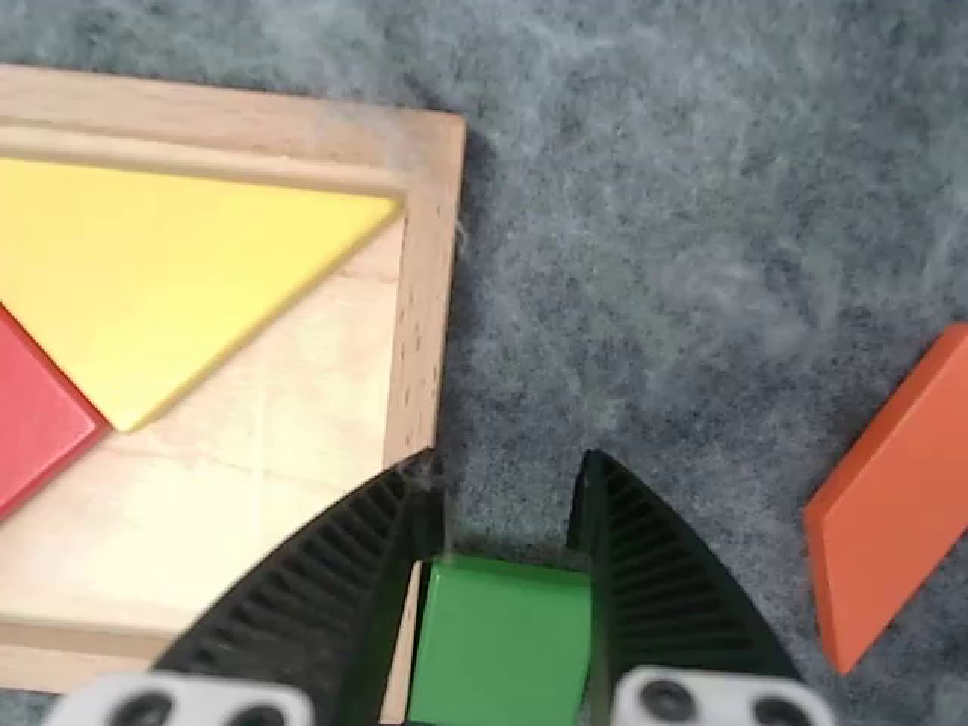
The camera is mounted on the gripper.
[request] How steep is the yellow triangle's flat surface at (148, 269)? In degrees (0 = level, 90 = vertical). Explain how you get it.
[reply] Normal (right, down, forward): [0.01, 0.16, -0.99]
Up: [0.00, 0.16, -0.99]
Result: 1 deg
